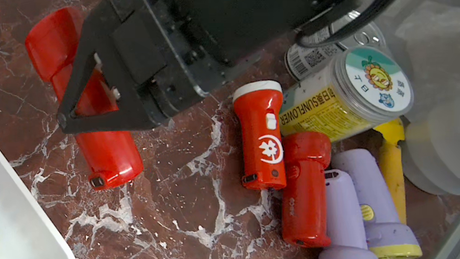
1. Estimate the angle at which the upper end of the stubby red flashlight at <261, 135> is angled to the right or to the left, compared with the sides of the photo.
To the left by 3°
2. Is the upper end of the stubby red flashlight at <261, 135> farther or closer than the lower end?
Farther
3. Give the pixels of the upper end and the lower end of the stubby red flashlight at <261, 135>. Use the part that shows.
<258, 81> and <264, 189>
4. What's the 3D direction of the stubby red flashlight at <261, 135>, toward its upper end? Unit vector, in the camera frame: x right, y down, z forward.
[-0.07, -0.94, 0.34]
